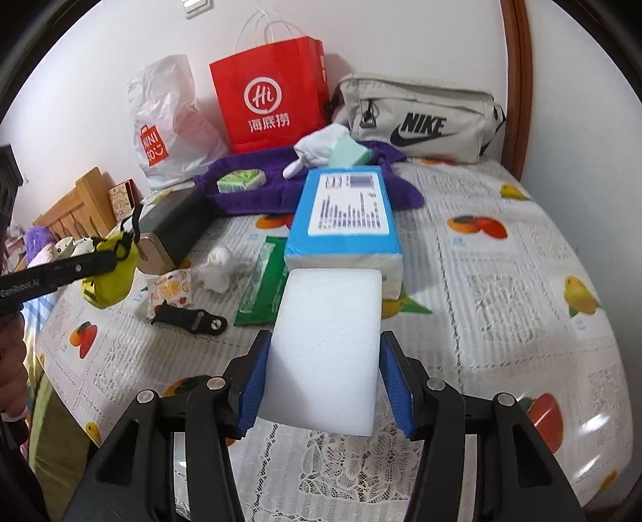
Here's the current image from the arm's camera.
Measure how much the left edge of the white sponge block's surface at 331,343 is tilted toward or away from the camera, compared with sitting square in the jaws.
10 degrees away from the camera
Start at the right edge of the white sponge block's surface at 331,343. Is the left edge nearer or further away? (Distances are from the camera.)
further away
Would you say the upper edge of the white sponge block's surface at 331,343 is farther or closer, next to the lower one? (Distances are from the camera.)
farther
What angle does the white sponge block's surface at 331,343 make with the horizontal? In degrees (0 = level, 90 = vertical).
10 degrees
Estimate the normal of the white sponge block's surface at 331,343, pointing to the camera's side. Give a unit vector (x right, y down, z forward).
[-0.19, -0.61, -0.77]
